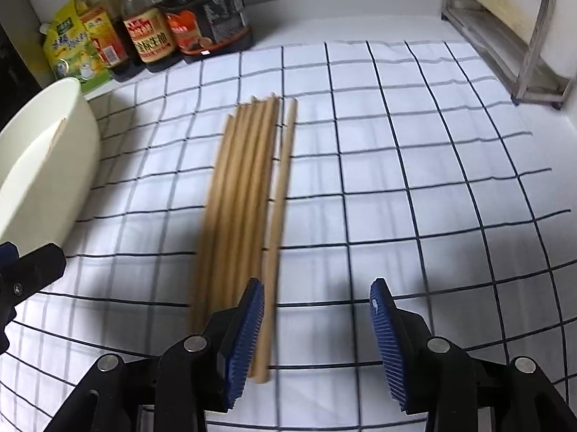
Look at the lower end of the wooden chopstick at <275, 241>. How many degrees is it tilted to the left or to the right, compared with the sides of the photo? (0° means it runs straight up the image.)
to the left by 6 degrees
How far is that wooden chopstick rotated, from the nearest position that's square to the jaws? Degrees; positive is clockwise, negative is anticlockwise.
3
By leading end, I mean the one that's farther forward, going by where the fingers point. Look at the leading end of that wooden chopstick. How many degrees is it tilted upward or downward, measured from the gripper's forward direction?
upward by 47 degrees
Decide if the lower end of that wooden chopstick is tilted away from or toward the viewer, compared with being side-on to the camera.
toward the viewer
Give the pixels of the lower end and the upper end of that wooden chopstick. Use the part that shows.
<262, 383> and <294, 99>
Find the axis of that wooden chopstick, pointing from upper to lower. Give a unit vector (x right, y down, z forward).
[-0.09, 0.87, -0.48]
